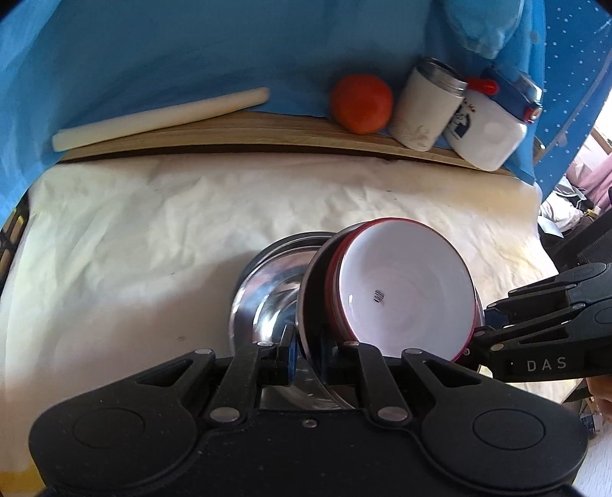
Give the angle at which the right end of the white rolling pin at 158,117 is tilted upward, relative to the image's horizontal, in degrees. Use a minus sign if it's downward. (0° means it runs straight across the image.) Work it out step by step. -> Ends: right 269,101; left 52,149
Result: 13
